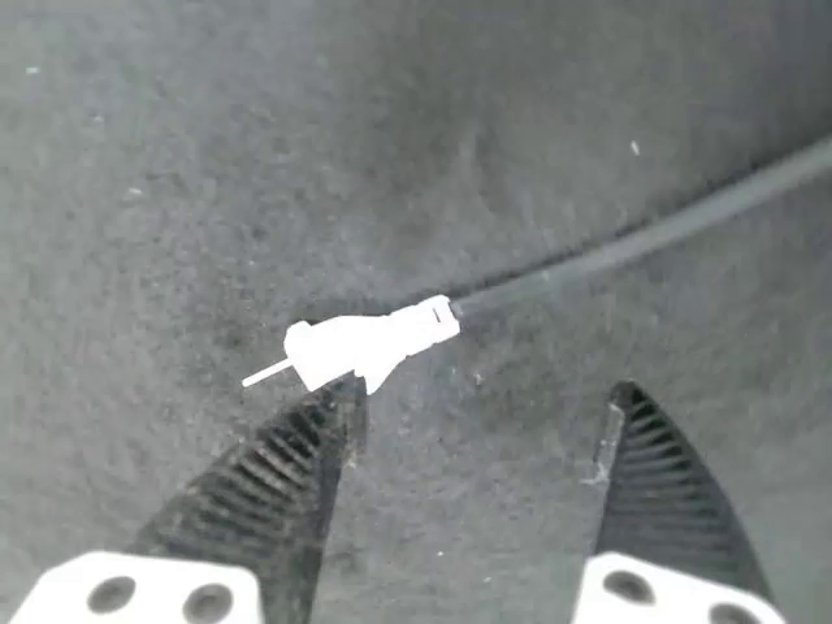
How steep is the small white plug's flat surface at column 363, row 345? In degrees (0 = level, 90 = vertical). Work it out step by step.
Normal (right, down, forward): (0.02, 0.55, -0.83)
Up: (0.00, 0.55, -0.83)
Result: 1°
